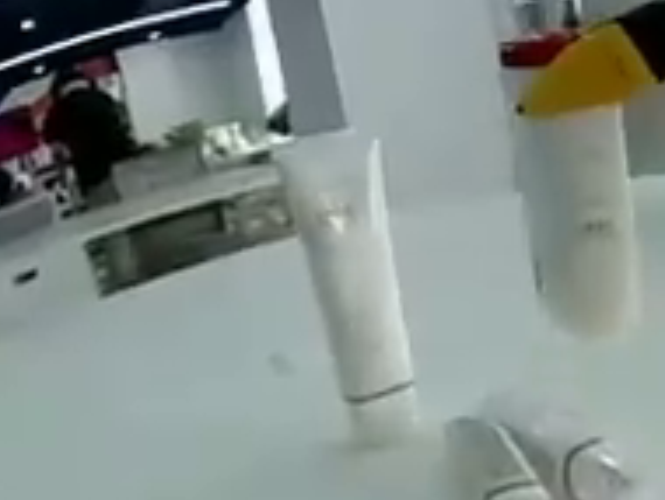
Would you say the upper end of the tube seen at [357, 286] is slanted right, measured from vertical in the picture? No
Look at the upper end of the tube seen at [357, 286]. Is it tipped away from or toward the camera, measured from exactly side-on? Toward
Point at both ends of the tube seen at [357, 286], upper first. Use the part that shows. [321, 133] and [391, 441]
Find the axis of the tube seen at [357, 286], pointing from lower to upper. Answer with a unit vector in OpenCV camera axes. (-0.22, -0.96, -0.19)
